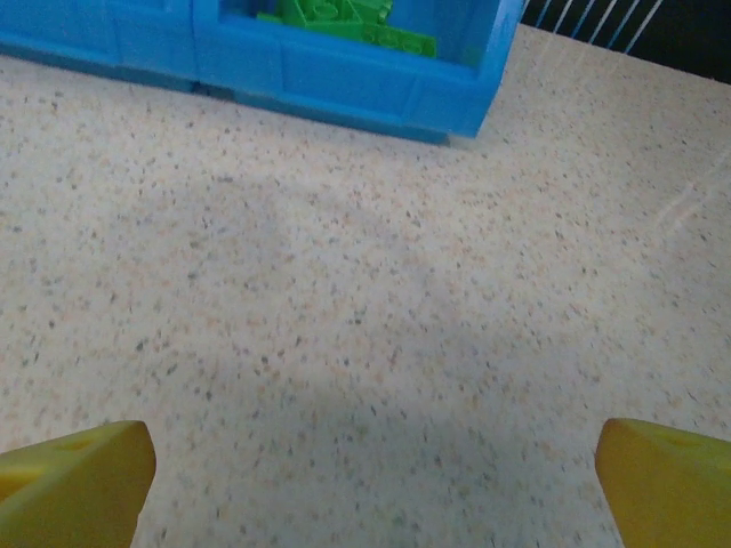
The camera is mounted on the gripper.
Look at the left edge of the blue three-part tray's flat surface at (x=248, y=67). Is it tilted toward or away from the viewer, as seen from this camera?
away
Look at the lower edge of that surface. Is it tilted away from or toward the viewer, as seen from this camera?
away
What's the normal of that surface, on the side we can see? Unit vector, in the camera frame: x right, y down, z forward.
x=-0.14, y=0.84, z=-0.52
